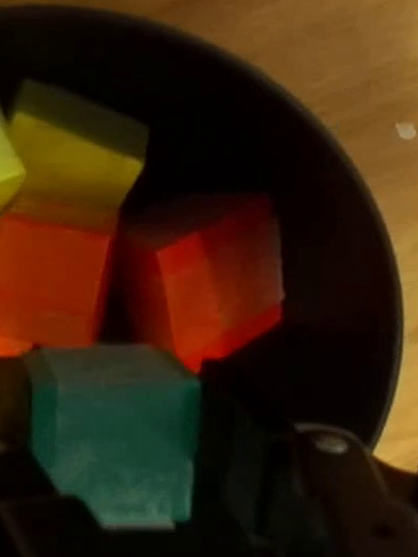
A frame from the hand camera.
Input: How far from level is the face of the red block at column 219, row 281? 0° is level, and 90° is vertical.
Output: 34 degrees.
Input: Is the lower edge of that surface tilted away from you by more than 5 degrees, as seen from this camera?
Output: Yes.
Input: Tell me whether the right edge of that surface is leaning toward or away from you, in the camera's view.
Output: Away.
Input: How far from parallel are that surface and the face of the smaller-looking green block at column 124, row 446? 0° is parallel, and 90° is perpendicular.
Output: 19 degrees.
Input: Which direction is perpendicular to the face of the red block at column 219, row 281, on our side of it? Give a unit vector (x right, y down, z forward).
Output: [0.67, 0.17, -0.73]
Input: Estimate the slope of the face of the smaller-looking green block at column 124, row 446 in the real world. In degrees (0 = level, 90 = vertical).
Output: 24 degrees.
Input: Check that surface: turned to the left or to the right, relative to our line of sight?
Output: Right.
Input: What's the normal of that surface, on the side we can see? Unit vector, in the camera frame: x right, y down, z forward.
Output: [0.42, 0.05, -0.90]
